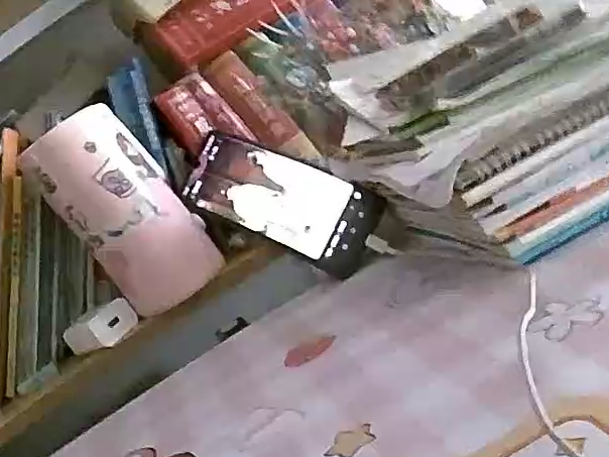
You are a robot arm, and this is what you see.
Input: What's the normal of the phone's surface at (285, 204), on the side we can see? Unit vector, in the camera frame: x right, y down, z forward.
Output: [-0.35, -0.33, -0.88]
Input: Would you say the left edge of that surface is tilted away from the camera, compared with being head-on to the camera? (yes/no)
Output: yes
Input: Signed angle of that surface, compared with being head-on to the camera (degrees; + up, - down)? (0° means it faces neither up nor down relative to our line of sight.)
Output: 22
